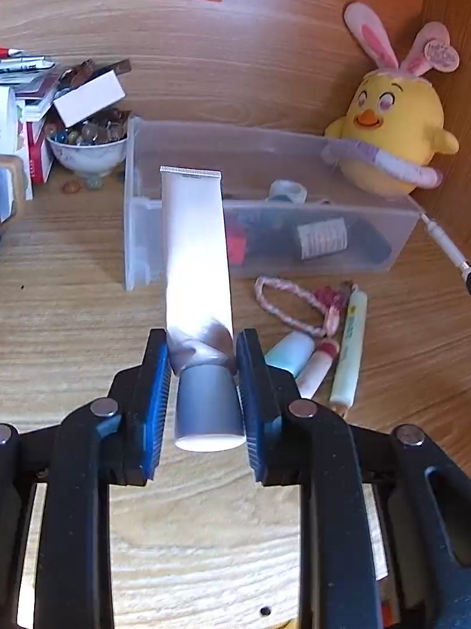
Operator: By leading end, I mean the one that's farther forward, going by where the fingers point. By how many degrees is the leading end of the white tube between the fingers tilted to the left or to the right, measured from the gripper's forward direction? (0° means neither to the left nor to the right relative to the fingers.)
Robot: 4° to the left
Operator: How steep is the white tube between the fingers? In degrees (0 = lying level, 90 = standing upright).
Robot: 9°
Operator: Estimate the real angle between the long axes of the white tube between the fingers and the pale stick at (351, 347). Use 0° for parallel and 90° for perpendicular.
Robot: 30°
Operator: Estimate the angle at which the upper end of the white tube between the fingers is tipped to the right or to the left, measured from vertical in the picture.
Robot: 4° to the left
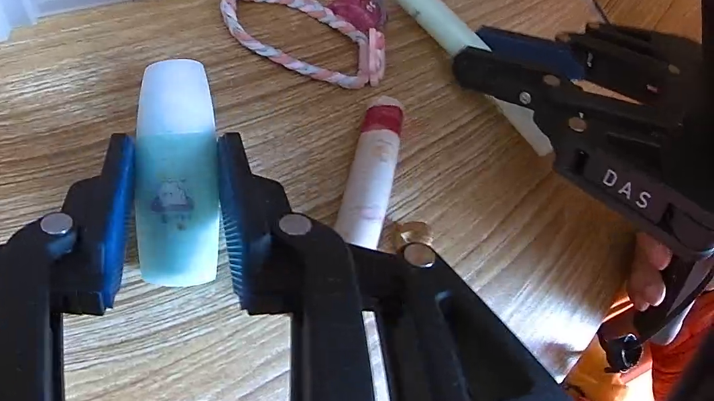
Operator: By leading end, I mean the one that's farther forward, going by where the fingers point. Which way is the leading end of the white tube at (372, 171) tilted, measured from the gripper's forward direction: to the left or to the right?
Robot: To the right
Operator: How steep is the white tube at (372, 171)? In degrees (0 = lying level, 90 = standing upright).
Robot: 3°
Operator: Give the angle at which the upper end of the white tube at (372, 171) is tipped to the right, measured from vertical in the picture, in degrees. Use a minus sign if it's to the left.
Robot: 14
